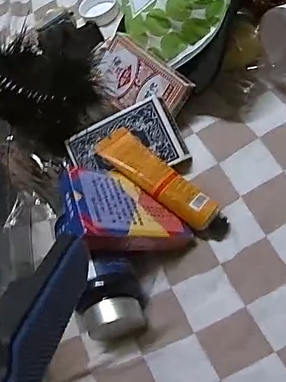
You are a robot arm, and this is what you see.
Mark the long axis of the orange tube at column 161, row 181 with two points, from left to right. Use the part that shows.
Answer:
column 103, row 136 and column 219, row 226
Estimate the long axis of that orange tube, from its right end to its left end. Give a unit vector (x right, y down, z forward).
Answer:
[-0.77, -0.61, 0.20]
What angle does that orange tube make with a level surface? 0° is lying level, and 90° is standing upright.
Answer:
20°.
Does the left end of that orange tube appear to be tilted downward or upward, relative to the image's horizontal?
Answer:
Up.
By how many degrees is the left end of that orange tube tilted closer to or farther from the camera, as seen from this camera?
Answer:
Farther by 11°.
